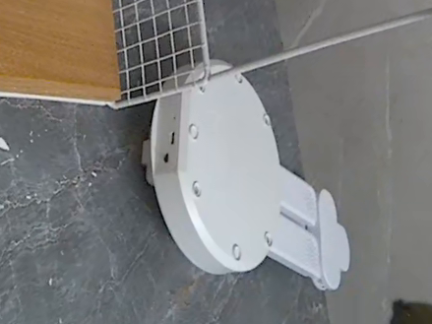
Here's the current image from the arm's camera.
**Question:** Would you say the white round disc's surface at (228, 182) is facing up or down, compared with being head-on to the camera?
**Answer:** Up.

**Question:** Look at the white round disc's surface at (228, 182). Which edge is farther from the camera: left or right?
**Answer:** Right.

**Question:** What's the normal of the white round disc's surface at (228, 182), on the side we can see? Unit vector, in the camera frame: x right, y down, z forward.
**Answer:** (0.82, -0.15, -0.55)

